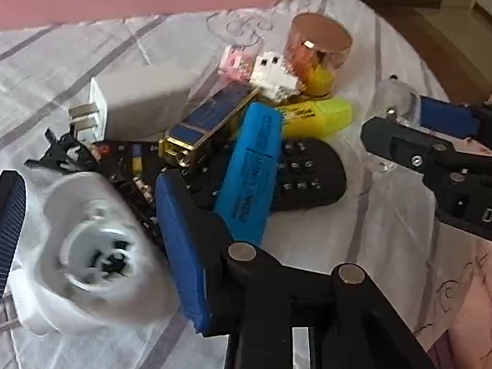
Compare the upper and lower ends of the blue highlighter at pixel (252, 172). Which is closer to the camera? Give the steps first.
Ends: lower (234, 240); upper (267, 103)
Axis, upper to lower (right, down, forward): (-0.21, 0.85, -0.48)
Result: Lower
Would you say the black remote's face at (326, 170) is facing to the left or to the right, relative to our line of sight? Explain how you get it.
Normal (right, down, forward): (0.30, -0.54, -0.78)
Result: Right
